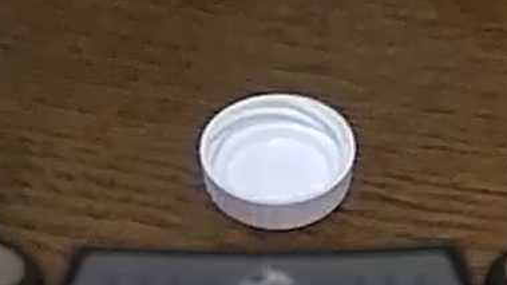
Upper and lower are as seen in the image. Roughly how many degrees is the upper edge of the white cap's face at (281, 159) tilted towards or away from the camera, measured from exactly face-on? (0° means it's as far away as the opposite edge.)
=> 40° away.
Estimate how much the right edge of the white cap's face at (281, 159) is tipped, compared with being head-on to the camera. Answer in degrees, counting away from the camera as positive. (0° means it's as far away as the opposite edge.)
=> -4
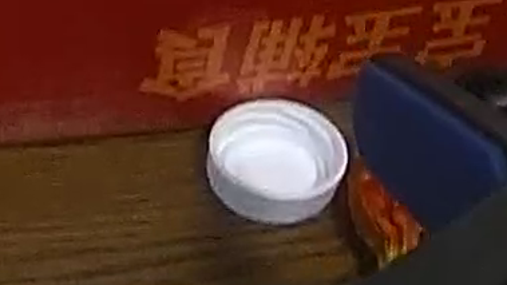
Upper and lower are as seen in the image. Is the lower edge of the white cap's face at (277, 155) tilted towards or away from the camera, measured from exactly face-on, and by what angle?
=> 41° towards.
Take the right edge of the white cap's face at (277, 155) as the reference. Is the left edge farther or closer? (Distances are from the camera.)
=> Closer.
